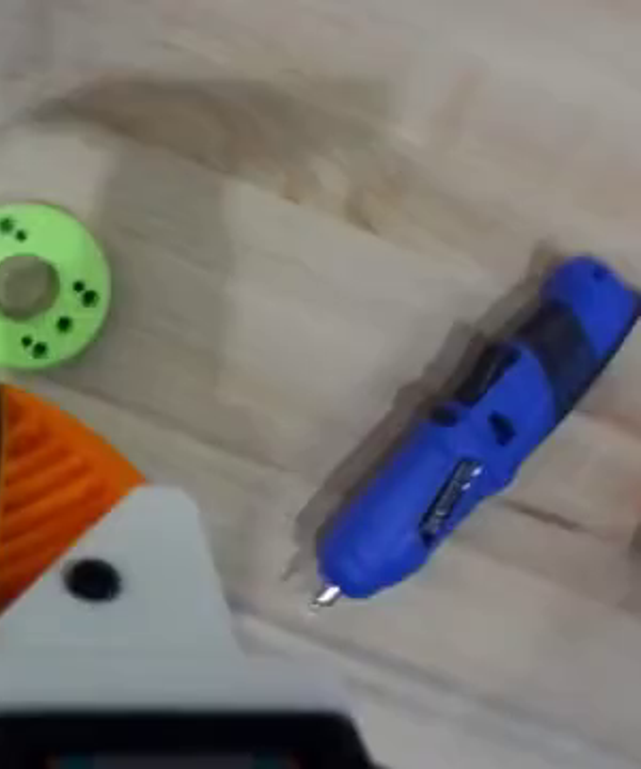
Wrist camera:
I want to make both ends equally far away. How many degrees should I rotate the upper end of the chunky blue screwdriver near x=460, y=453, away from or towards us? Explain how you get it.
Ends: upper x=629, y=275; lower x=314, y=607
Axis, lower to upper (right, down, forward): [0.63, -0.78, 0.05]
Result: turn it towards us by 5 deg

